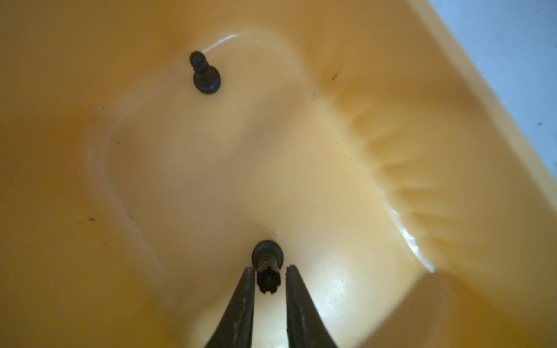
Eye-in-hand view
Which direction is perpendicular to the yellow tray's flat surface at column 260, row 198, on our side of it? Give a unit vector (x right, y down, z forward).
[0.10, -0.05, -0.99]
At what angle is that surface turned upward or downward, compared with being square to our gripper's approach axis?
31° up
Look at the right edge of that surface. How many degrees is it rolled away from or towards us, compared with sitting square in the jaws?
3° away
